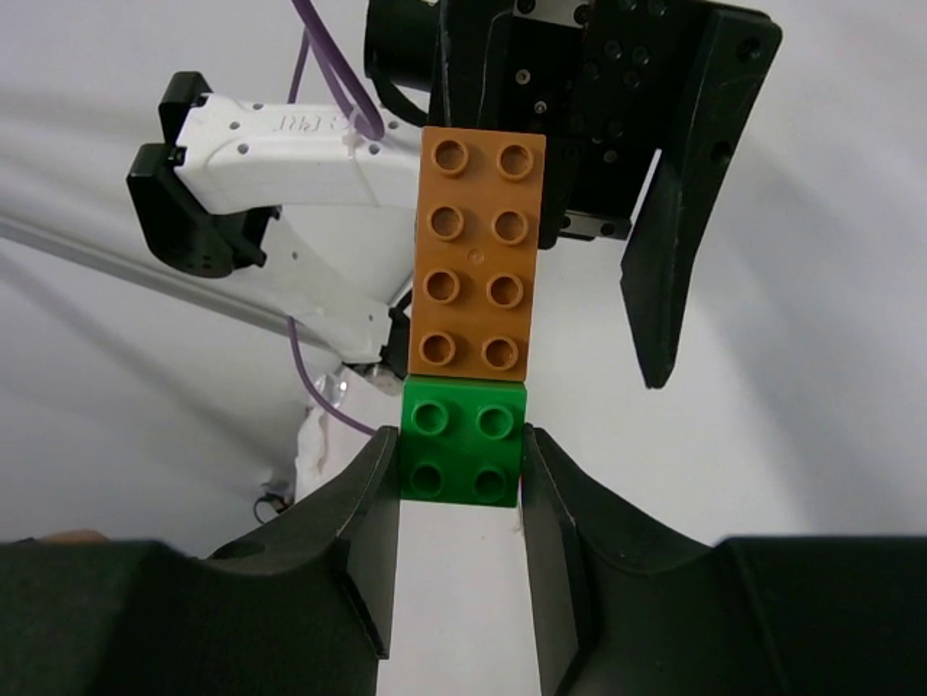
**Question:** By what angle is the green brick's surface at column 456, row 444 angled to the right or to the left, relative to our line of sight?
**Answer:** 0 degrees

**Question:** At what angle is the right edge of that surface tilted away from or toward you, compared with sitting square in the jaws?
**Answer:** 2 degrees away

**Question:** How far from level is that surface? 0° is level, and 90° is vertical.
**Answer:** 63 degrees

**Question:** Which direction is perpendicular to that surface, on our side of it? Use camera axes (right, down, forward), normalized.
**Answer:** x=0.02, y=0.06, z=-1.00

